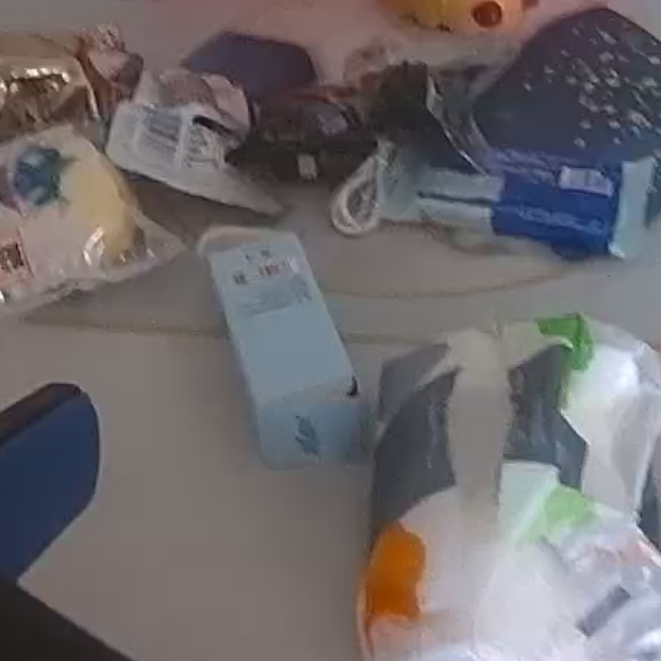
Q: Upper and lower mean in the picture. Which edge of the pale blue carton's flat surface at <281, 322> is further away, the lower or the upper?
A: Upper.
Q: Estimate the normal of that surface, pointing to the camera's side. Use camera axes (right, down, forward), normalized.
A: [-0.10, -0.68, -0.73]
